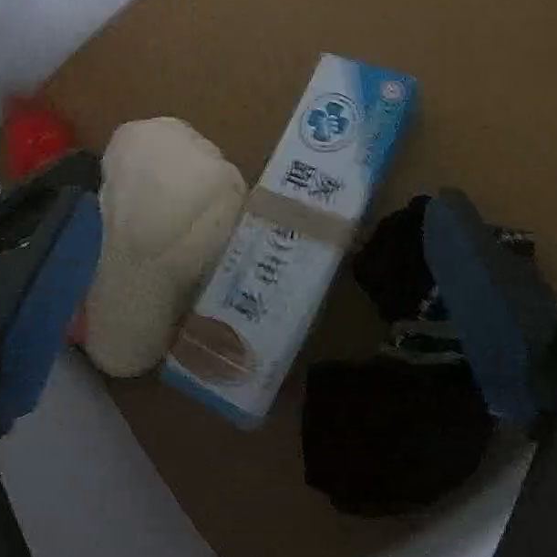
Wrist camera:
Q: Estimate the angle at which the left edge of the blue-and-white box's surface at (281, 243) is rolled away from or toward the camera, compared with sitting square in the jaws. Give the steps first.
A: Normal (right, down, forward): (-0.31, -0.06, -0.95)
Line between the fingertips: (1.00, -0.01, 0.04)
Result: 21 degrees away from the camera
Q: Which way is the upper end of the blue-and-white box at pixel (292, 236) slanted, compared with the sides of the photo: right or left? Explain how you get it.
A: Ends: upper (374, 60); lower (203, 407)
Result: right
